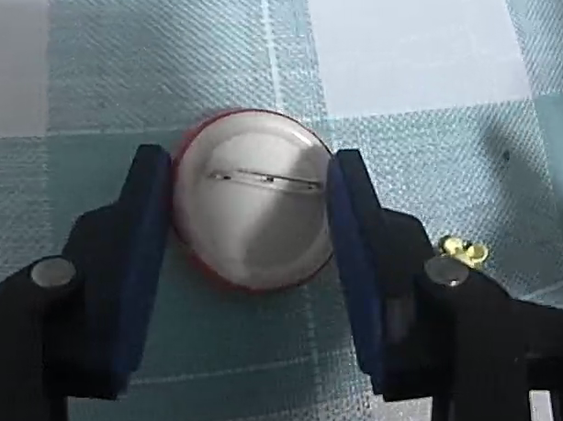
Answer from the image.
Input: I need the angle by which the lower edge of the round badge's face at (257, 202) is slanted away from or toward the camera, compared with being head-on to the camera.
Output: 3 deg toward the camera
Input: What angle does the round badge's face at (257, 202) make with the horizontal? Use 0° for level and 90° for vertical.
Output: 7 deg
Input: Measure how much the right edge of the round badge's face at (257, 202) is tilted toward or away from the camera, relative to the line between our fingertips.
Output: 6 deg away from the camera
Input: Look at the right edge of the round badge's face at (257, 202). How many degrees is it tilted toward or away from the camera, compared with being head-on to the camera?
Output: 8 deg away from the camera
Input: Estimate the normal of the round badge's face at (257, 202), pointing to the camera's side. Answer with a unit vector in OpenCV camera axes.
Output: (0.17, -0.04, -0.98)
